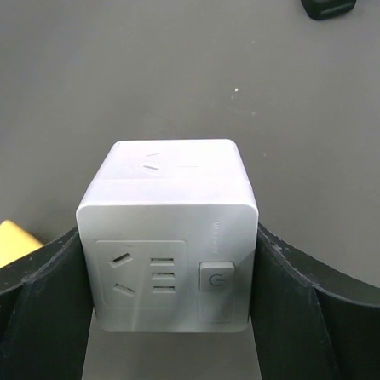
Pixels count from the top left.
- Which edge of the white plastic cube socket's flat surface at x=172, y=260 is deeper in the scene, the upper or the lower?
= Lower
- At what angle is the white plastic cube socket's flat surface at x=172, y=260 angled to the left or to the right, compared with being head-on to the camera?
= 5° left
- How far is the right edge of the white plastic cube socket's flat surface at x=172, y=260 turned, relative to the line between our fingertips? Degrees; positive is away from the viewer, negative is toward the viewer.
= -3
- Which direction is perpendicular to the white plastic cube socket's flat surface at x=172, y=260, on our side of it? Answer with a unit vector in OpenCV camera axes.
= x=-0.02, y=0.42, z=-0.91
